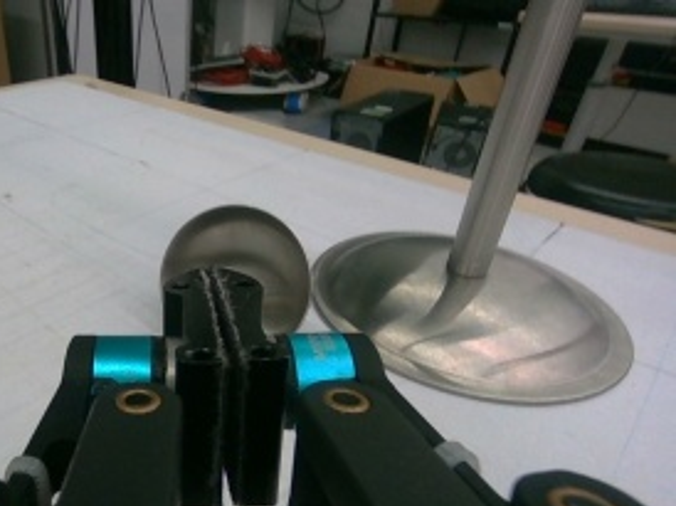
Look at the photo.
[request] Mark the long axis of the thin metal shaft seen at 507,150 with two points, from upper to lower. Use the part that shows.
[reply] 558,0 and 464,276
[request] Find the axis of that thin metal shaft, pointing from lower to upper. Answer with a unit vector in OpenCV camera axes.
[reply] x=0.15, y=-0.89, z=-0.44
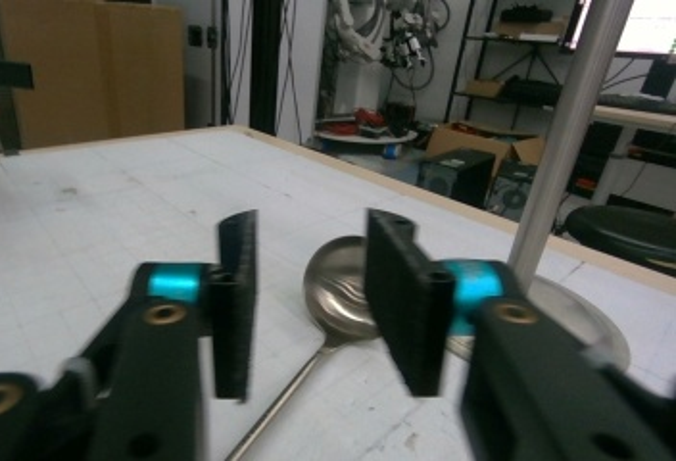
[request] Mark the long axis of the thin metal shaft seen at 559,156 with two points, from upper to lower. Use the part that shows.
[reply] 612,0 and 516,286
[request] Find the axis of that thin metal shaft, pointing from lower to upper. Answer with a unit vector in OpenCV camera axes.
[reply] x=0.11, y=-0.91, z=-0.40
